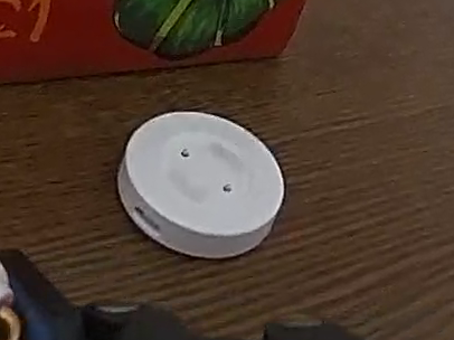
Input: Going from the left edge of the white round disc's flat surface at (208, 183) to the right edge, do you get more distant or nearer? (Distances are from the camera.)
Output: More distant
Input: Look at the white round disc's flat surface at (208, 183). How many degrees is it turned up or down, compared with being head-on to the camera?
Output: Up by 42°
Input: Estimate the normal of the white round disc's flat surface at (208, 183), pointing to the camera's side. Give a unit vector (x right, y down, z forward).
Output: [0.30, -0.66, -0.69]
